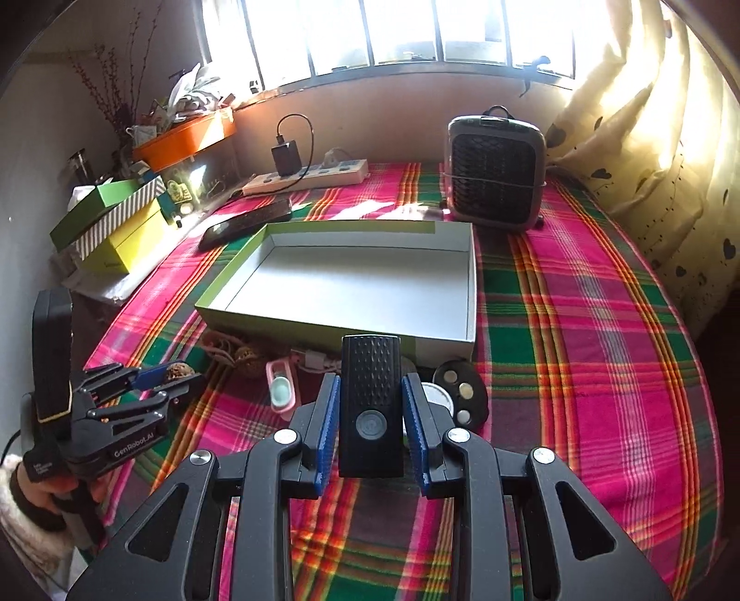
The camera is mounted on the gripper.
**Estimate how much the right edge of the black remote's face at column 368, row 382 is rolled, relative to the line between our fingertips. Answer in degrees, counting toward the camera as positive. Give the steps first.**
Normal (right, down, forward): [-0.01, -0.51, -0.86]
Line between the fingertips: [1.00, 0.00, 0.01]
Result: 1

